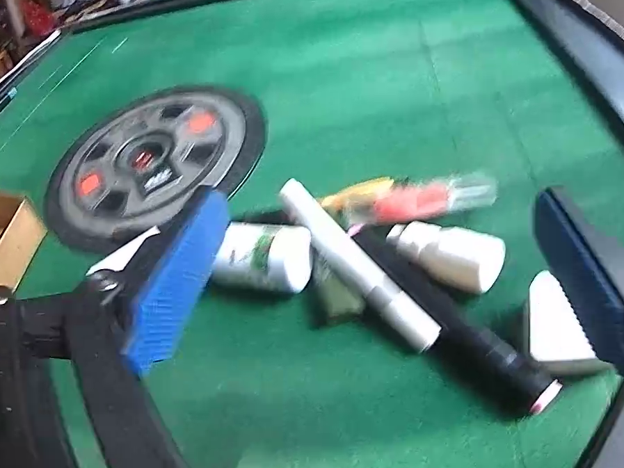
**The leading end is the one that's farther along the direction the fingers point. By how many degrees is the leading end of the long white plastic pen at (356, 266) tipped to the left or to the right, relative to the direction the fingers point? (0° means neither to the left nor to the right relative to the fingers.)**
42 deg to the left

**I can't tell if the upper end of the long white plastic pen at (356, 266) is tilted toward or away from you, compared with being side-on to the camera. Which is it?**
away from me

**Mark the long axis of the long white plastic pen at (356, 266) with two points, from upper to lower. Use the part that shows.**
(285, 183) and (432, 344)

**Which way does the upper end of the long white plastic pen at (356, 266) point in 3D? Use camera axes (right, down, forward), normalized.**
x=-0.55, y=-0.68, z=0.48

